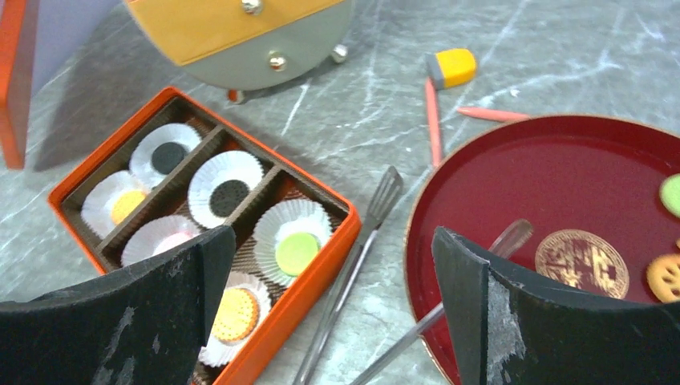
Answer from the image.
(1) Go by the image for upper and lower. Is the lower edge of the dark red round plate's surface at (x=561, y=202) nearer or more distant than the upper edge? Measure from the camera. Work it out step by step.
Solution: Normal (right, down, forward): (-0.22, -0.45, -0.87)
Result: Nearer.
